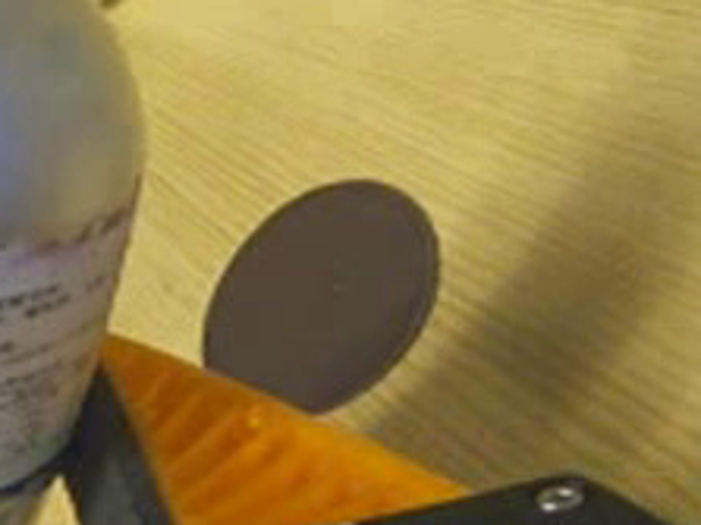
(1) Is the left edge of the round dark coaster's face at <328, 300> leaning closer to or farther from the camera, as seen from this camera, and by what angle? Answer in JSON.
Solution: {"direction": "farther", "degrees": 40}
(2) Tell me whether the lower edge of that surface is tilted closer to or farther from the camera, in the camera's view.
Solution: closer
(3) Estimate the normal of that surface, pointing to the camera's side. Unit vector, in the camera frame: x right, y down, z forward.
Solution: [-0.63, -0.20, -0.75]
